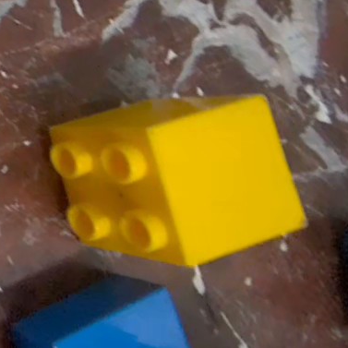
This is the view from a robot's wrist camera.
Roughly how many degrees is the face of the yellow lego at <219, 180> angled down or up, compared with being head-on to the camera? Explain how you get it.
Normal (right, down, forward): x=0.76, y=0.00, z=-0.66
Result: 0 deg
